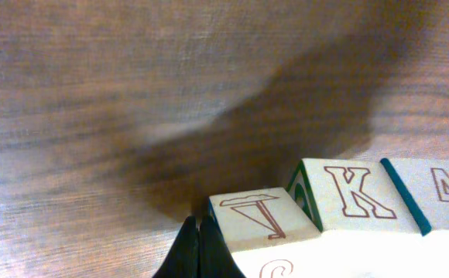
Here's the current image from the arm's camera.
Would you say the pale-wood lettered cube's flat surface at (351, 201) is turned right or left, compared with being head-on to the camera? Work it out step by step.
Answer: Normal (right, down, forward): (0.22, -0.64, -0.74)
Result: Right
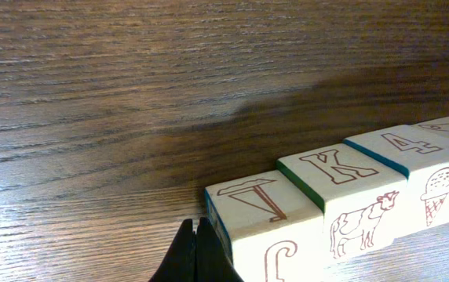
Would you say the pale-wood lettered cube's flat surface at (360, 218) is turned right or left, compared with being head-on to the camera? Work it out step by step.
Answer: Normal (right, down, forward): (0.32, 0.32, -0.89)
Result: Right
